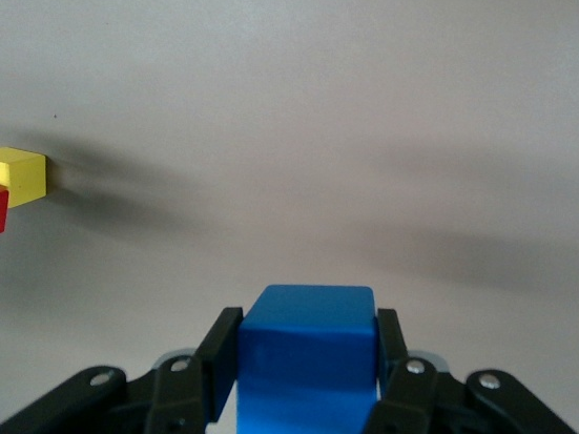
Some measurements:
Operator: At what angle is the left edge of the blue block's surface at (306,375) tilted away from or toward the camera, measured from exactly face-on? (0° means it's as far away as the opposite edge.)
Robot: away by 10 deg
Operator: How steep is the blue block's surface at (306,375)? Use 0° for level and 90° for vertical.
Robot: 15 deg
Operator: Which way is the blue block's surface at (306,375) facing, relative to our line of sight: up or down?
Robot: down
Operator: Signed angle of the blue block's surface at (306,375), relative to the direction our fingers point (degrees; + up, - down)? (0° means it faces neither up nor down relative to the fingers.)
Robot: 7
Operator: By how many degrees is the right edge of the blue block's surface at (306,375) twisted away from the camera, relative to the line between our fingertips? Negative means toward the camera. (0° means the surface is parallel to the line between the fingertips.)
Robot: -5
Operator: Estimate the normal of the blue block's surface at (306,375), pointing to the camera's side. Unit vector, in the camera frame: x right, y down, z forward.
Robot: (-0.20, 0.08, -0.98)
